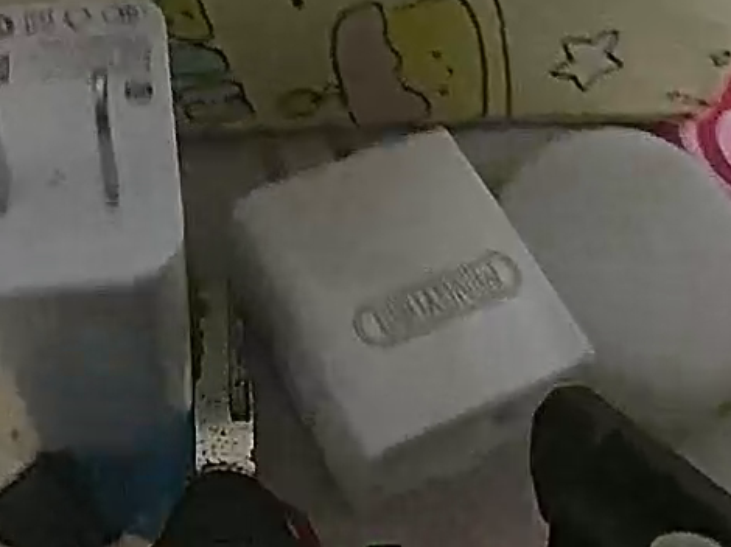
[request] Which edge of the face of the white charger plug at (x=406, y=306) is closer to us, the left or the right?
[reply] Left.
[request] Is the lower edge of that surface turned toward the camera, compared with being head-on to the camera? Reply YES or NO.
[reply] YES
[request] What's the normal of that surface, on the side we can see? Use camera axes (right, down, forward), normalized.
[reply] [0.12, -0.52, -0.84]
